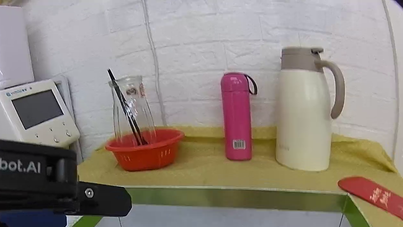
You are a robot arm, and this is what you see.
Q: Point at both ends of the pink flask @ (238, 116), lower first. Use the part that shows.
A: (238, 160) and (235, 72)
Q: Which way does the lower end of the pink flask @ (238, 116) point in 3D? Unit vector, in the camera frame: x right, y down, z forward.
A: x=0.04, y=1.00, z=0.04
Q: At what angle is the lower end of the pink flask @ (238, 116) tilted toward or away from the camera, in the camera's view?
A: Away by 3 degrees.
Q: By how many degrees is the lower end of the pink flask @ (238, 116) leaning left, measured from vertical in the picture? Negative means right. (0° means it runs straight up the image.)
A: -2
